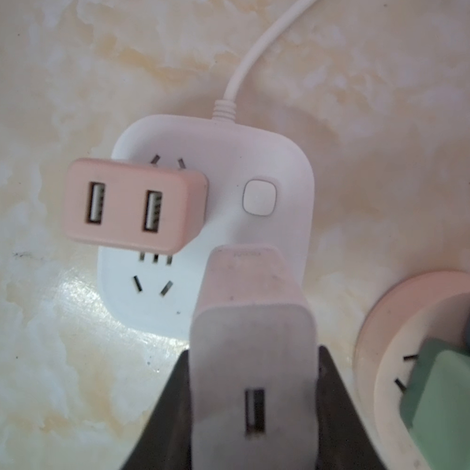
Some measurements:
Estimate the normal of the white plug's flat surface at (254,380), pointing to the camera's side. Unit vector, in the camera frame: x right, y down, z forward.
x=0.00, y=0.15, z=-0.99
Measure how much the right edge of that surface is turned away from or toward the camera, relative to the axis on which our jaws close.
2 degrees away from the camera
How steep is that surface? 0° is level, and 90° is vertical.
3 degrees
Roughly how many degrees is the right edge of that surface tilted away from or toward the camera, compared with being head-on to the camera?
4 degrees away from the camera
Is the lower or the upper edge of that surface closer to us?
the upper edge
